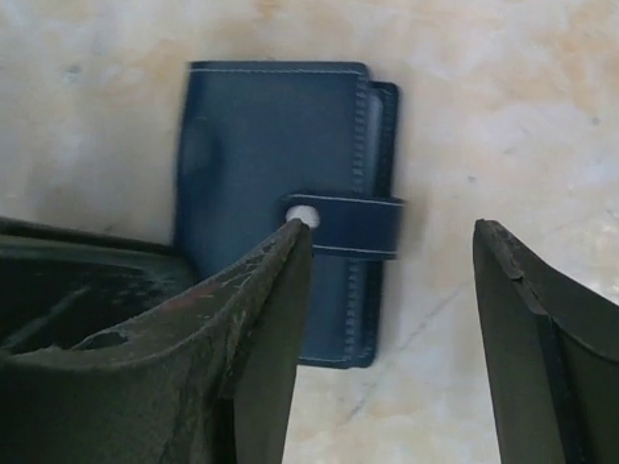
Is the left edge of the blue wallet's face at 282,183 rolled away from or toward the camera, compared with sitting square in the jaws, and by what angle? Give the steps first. Normal (right, down, forward): x=-0.32, y=0.06, z=-0.94
Line between the fingertips: x=0.99, y=0.02, z=-0.16
Result: Away from the camera by 10 degrees.
